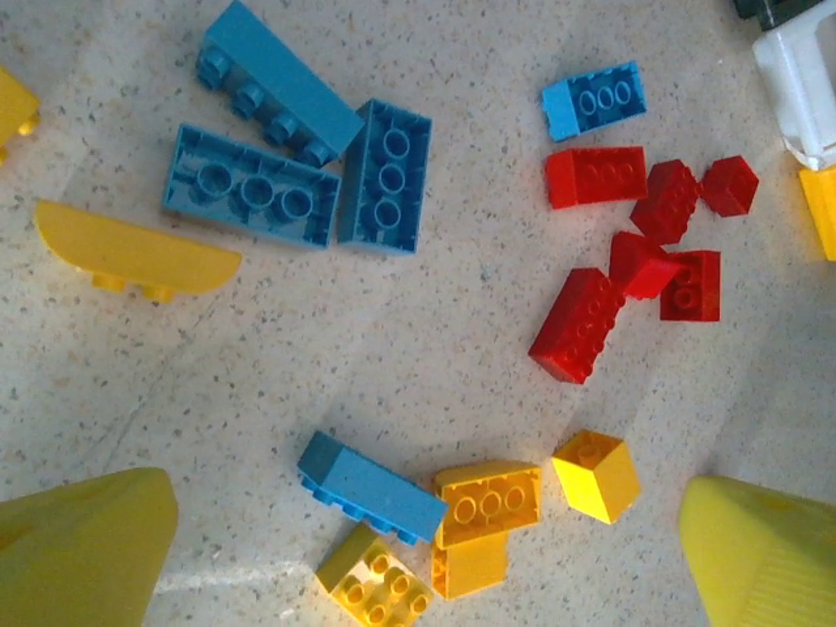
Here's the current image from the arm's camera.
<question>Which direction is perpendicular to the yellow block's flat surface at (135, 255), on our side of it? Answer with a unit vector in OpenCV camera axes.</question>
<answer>(0.49, 0.07, -0.87)</answer>
